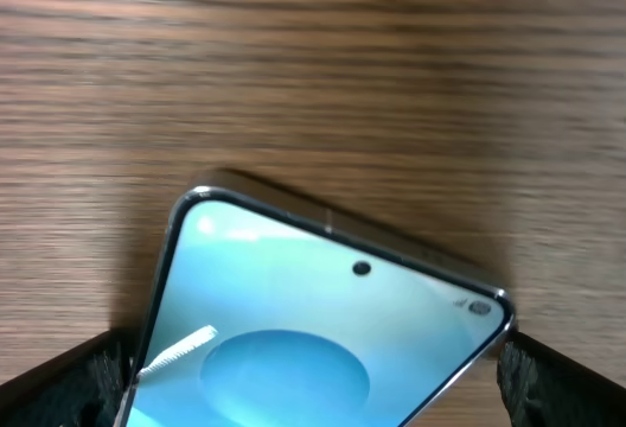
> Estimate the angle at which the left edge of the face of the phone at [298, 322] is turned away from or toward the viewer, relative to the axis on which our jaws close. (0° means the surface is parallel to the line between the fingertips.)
1 degree toward
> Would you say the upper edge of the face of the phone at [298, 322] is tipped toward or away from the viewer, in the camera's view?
Toward
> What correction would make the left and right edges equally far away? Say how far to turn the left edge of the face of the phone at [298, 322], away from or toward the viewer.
Turn it 3 degrees toward the viewer
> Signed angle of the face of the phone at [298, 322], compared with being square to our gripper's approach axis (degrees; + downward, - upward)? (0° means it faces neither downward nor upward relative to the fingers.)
6
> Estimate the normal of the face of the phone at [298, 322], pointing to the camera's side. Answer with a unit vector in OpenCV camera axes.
x=-0.01, y=0.54, z=-0.84
